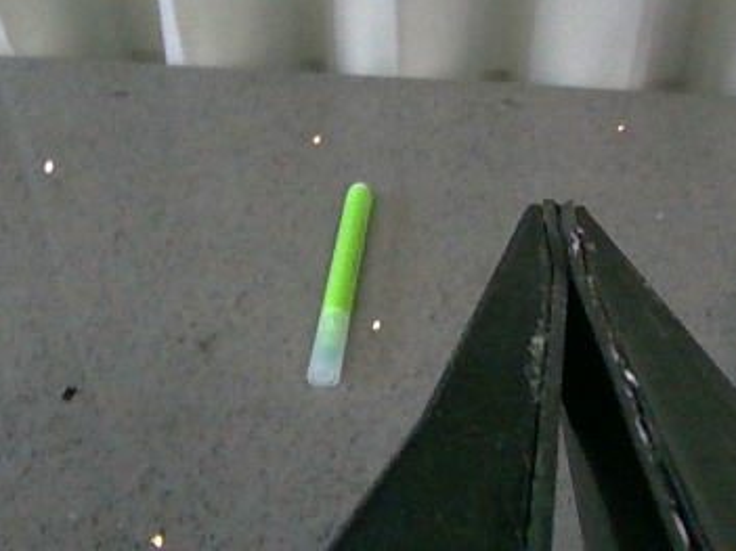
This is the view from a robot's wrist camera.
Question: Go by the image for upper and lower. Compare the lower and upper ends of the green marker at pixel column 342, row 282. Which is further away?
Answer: the upper end

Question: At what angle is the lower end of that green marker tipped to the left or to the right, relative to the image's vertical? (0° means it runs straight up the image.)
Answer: to the left by 12°

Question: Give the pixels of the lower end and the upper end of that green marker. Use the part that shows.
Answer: column 320, row 386 and column 362, row 183

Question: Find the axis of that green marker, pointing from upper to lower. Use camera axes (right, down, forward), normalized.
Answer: [-0.13, 0.76, -0.64]

